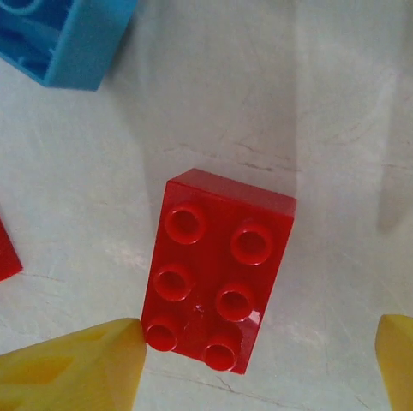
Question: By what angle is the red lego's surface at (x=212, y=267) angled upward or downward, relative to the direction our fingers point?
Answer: 9° upward

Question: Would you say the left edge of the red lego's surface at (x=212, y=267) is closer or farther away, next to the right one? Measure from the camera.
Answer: Farther away

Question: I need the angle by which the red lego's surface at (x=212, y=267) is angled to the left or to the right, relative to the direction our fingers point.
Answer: 7° to the left

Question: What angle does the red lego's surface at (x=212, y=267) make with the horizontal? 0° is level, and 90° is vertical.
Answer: 1°

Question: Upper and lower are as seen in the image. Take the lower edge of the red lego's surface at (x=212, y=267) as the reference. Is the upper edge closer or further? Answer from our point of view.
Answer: Closer

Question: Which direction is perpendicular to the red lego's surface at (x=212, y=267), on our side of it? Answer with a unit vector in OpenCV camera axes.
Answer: (-0.25, 0.28, -0.93)

